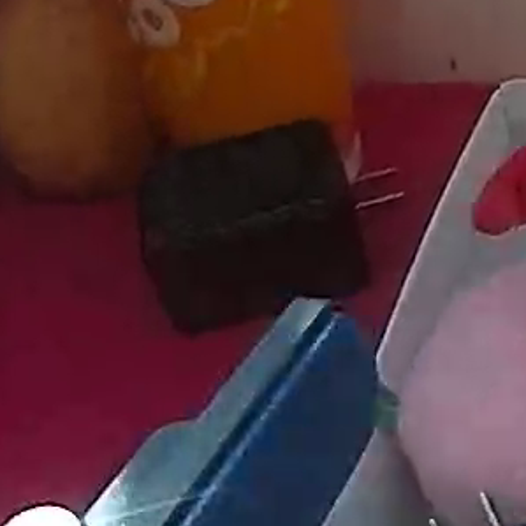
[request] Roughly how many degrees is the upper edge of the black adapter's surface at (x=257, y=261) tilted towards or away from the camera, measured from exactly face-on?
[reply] 37° towards.
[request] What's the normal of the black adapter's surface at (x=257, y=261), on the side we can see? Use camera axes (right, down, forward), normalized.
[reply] x=0.09, y=0.60, z=-0.79
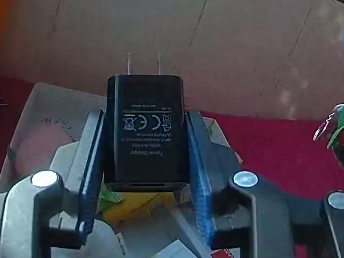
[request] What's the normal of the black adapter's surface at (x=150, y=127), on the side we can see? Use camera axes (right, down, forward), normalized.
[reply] x=0.15, y=-0.28, z=-0.95
